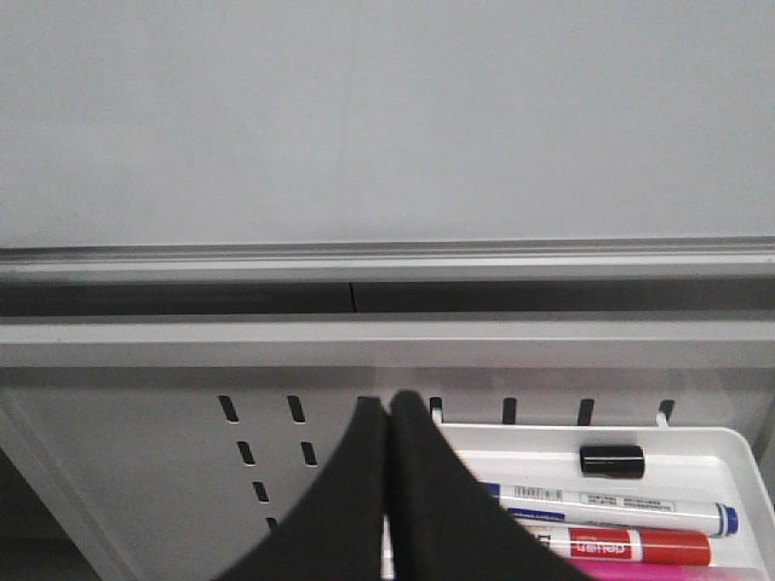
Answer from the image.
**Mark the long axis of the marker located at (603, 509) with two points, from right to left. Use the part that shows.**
(738, 520) and (484, 498)

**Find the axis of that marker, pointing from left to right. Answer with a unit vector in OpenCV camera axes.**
x=0.99, y=0.03, z=-0.15

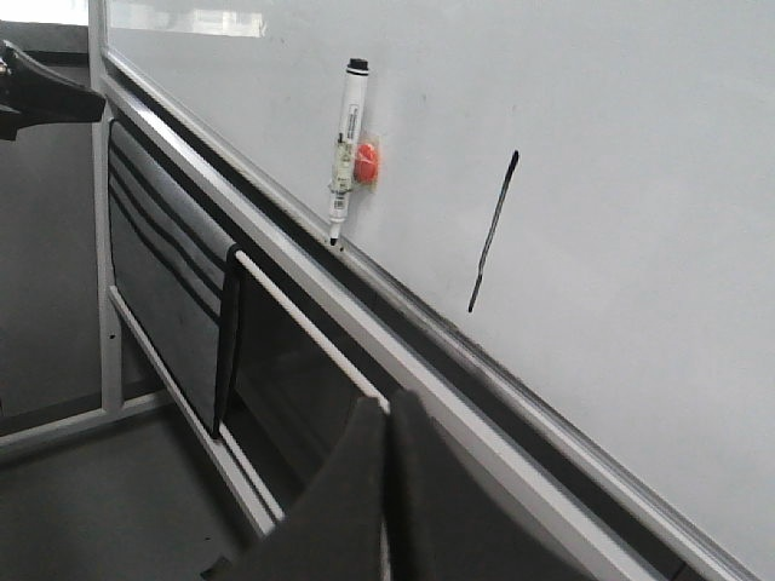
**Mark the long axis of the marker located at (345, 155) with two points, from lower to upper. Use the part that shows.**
(333, 245) and (359, 59)

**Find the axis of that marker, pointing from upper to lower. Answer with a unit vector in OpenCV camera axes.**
x=-0.17, y=0.87, z=0.47

